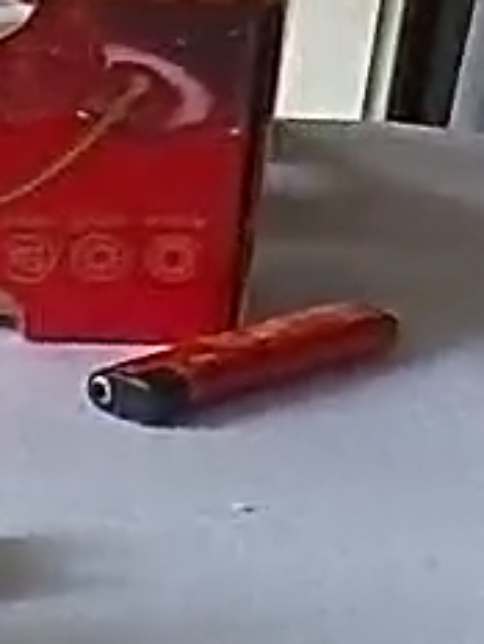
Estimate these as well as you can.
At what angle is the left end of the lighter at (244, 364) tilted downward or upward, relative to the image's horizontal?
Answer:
16° downward
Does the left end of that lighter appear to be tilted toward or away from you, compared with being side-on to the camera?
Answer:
toward me
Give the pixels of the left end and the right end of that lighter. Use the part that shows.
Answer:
(91, 412) and (399, 323)
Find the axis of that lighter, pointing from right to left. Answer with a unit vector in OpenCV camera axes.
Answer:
(-0.68, 0.19, -0.71)
